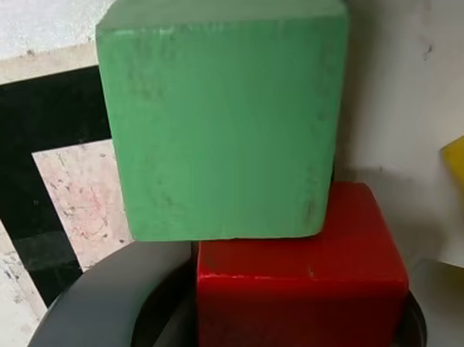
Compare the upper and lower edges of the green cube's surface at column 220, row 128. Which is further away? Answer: Lower.
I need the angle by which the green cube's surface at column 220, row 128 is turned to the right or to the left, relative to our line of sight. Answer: 1° left.
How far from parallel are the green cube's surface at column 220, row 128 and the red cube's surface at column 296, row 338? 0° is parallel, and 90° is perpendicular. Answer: 1°.
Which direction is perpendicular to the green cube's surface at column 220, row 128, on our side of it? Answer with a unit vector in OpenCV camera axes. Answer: (0.00, 0.42, -0.91)
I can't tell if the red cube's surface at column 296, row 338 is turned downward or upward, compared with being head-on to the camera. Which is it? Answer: Down.
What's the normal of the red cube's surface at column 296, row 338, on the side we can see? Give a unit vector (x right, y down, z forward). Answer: (-0.01, 0.40, -0.92)
